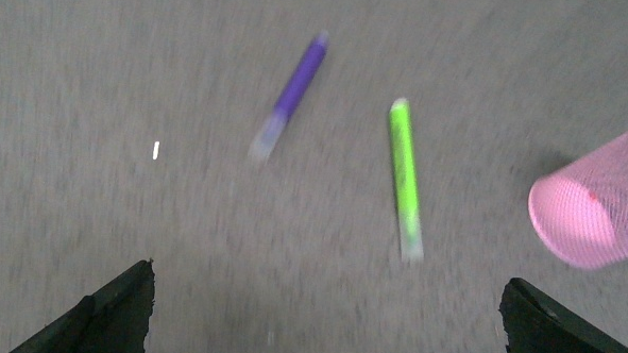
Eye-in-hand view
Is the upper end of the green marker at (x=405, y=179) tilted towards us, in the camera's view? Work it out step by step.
Ends: upper (x=398, y=99); lower (x=412, y=260)
Axis, lower to upper (right, down, forward): (0.00, -0.91, 0.41)
Result: No
